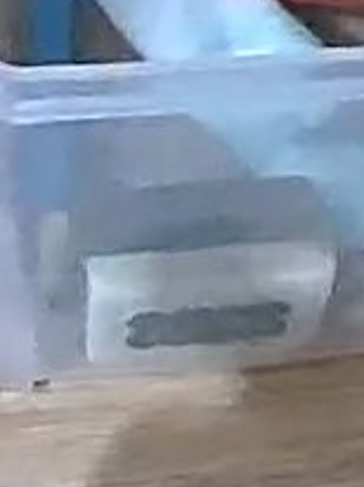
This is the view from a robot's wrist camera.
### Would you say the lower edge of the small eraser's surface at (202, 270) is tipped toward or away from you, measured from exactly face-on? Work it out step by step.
Normal (right, down, forward): [0.16, 0.87, -0.46]
Result: Away

